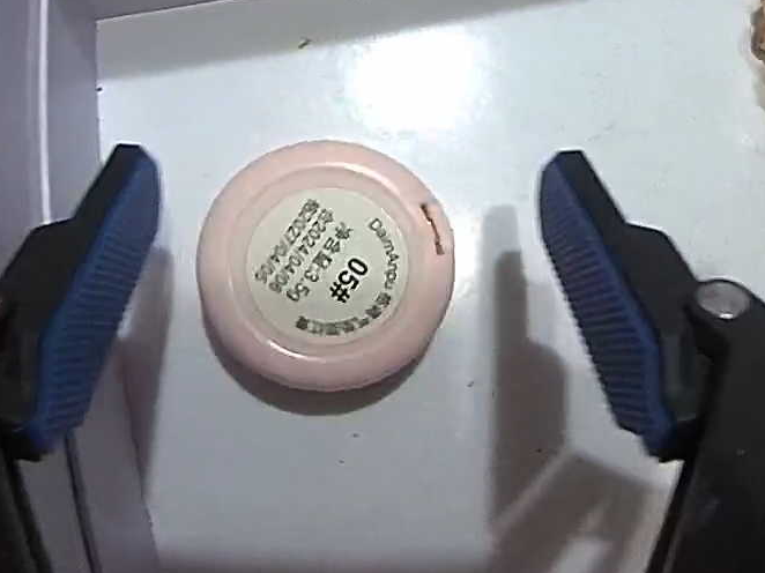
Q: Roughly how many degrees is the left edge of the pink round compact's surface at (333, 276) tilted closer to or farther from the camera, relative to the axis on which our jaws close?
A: 0°
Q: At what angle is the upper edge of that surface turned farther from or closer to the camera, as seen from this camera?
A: 1° farther from the camera
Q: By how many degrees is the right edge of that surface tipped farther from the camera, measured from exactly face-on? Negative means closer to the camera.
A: 0
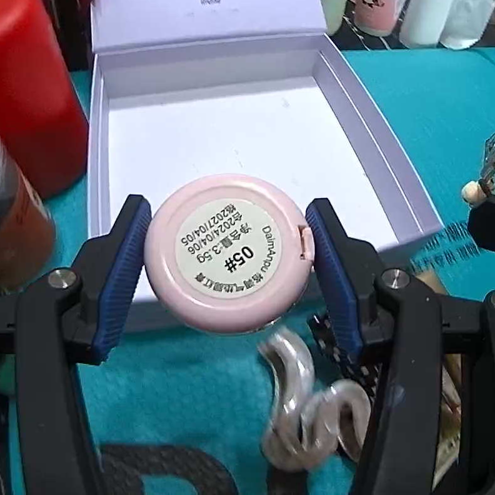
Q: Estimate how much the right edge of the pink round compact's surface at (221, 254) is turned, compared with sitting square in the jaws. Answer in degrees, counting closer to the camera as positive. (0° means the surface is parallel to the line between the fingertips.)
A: 3
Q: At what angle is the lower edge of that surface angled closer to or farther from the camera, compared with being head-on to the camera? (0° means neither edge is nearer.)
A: 15° closer to the camera
